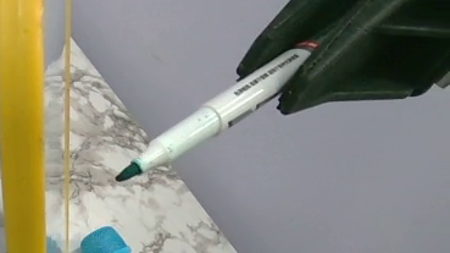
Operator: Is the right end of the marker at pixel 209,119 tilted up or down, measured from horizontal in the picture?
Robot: Up
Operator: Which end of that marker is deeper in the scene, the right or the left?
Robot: The right end
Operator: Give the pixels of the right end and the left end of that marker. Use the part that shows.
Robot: 319,47 and 116,180
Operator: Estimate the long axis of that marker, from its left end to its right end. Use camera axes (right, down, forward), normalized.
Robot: (0.63, -0.41, 0.67)
